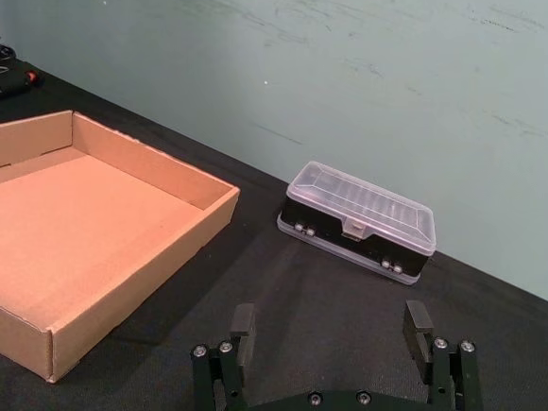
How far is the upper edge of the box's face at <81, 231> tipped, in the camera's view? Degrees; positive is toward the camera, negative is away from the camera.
-51
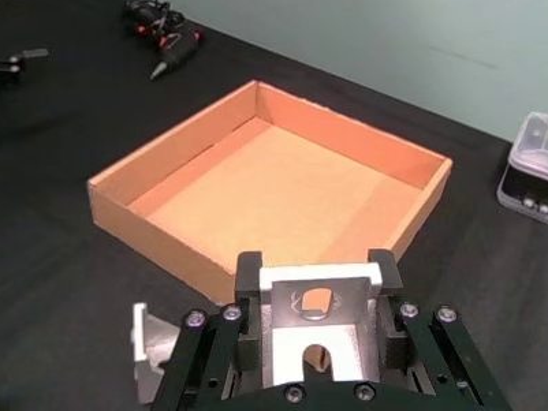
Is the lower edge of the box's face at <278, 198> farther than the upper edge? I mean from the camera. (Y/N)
N
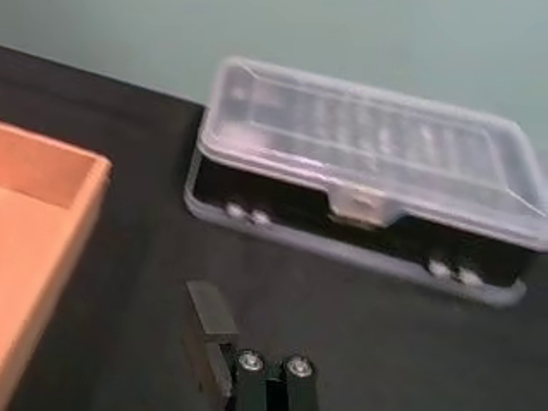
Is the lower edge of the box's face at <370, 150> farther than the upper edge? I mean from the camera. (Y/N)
N
